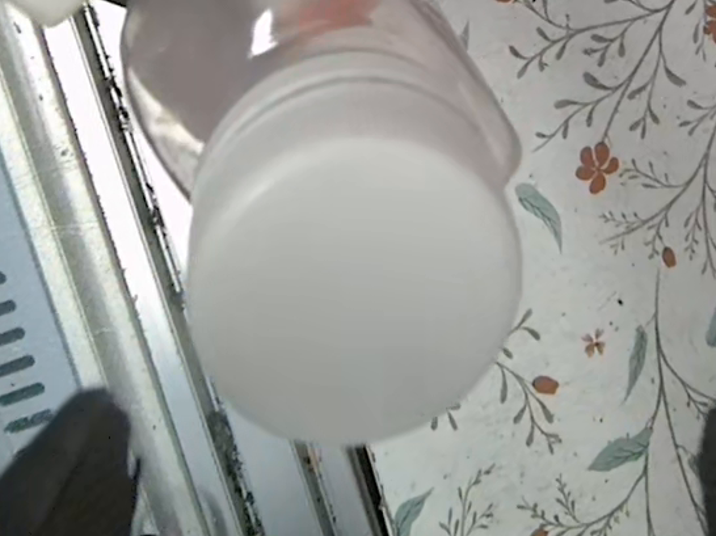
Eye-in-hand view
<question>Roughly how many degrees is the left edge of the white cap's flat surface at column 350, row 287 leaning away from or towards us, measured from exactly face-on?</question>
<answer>7° towards us</answer>
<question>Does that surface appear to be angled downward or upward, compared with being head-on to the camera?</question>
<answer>Downward</answer>
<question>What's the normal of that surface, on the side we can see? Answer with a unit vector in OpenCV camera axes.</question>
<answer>(0.11, 0.53, -0.84)</answer>
